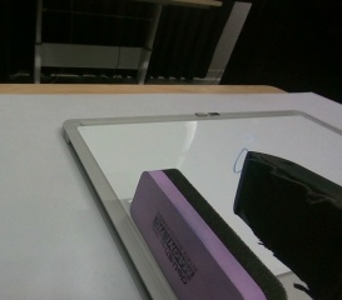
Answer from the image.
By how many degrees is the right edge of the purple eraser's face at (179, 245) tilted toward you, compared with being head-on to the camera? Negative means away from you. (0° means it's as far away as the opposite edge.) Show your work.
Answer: Normal (right, down, forward): [-0.79, -0.01, -0.61]
Result: 53
